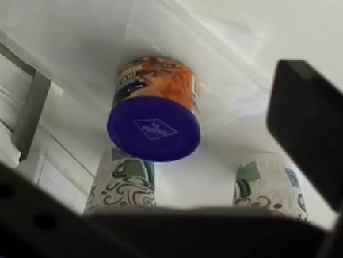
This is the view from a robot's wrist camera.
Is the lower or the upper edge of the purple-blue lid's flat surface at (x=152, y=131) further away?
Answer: lower
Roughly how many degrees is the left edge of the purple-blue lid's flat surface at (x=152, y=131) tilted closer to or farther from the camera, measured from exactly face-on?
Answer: 9° farther
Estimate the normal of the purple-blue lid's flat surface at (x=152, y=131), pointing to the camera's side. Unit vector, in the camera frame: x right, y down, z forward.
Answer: [-0.09, 0.62, -0.78]
